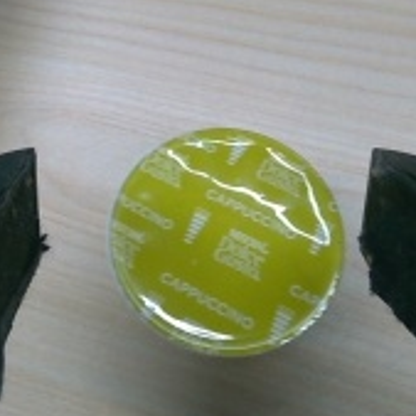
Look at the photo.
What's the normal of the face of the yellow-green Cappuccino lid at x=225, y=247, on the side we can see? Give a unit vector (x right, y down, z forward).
(-0.01, -0.33, -0.95)
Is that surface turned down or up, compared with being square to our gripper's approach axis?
Up.
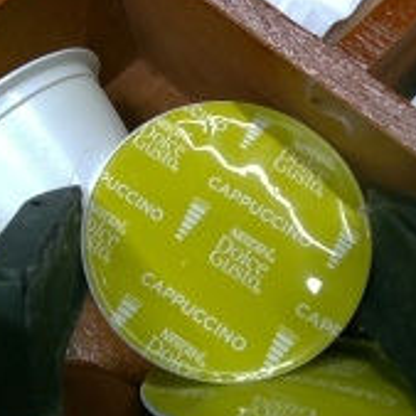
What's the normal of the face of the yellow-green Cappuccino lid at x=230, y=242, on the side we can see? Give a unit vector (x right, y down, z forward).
(-0.03, -0.30, -0.95)
